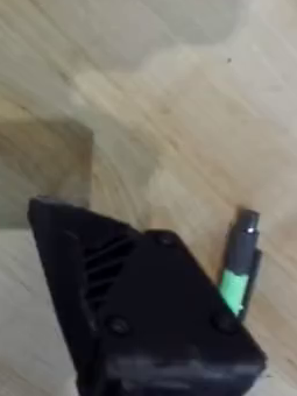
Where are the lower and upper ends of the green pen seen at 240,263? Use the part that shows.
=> 233,318 and 247,209
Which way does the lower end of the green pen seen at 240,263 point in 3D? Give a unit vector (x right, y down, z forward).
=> [-0.06, 0.95, 0.30]
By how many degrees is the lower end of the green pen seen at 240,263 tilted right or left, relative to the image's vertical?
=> 7° left
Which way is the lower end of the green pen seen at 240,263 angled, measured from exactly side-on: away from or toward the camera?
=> away
